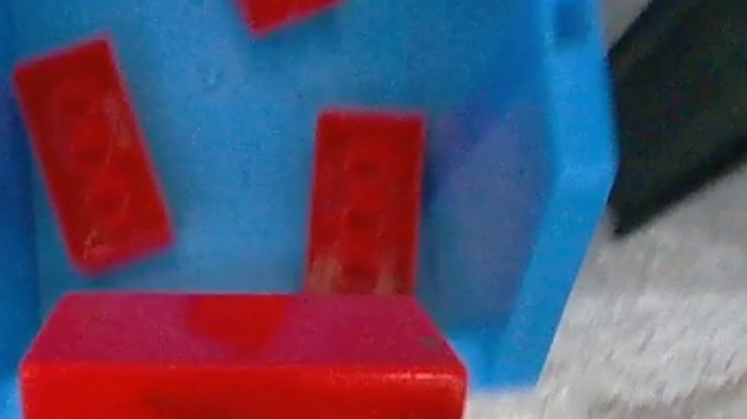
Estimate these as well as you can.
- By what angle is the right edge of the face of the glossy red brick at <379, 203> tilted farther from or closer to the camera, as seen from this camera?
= Farther by 4°
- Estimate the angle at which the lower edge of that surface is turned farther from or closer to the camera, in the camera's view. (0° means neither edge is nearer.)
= Closer by 15°
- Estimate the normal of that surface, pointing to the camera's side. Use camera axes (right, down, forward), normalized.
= x=0.05, y=-0.26, z=-0.97
